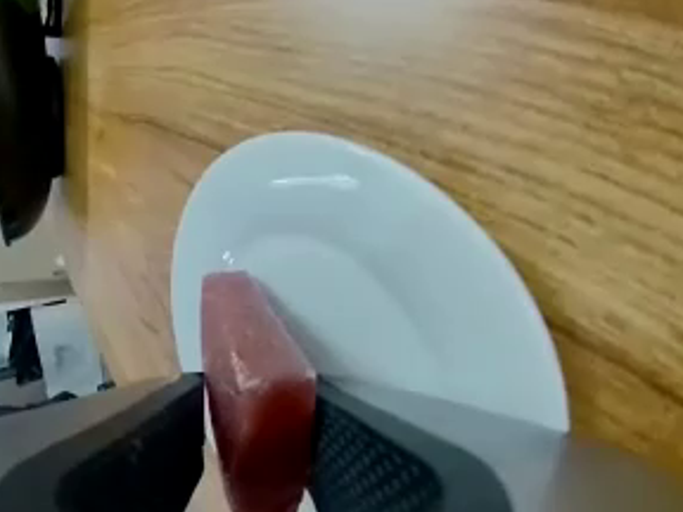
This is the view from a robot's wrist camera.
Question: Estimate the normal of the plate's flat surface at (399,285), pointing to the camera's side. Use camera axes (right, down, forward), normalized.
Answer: x=-0.65, y=0.28, z=-0.70

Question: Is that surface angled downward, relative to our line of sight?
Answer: yes

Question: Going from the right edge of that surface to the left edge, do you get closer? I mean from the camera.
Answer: no

